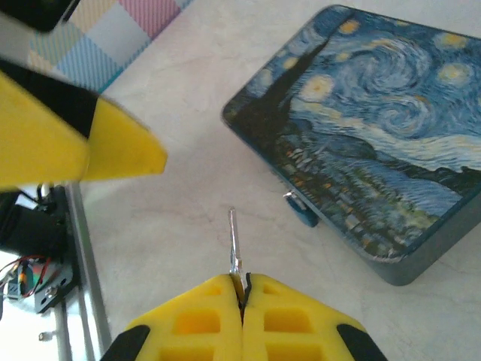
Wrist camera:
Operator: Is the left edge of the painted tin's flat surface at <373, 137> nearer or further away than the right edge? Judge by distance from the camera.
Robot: further away
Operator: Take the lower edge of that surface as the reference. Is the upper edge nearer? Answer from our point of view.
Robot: nope
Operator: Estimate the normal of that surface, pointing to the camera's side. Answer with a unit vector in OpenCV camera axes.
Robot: x=-0.49, y=-0.44, z=-0.75
